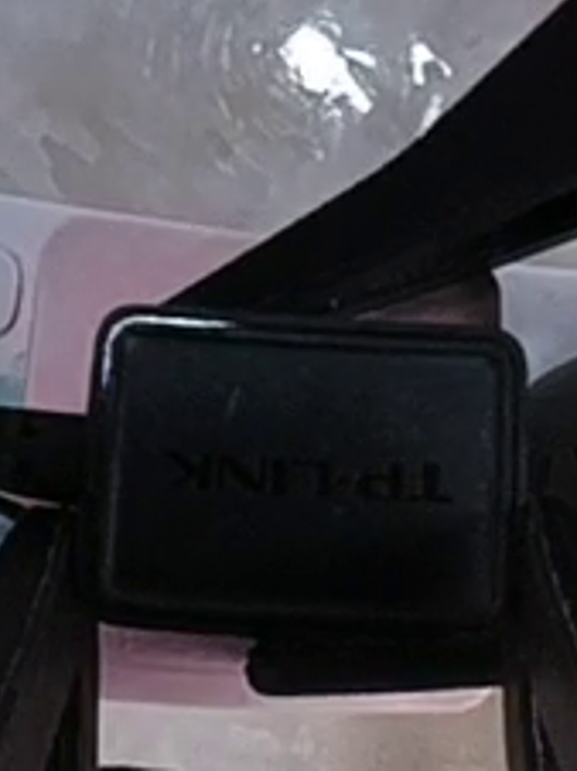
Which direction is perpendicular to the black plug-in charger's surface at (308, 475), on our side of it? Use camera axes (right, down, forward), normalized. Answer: [0.02, -0.08, -1.00]
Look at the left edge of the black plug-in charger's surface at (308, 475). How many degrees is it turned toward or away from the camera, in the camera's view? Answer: 2° toward the camera
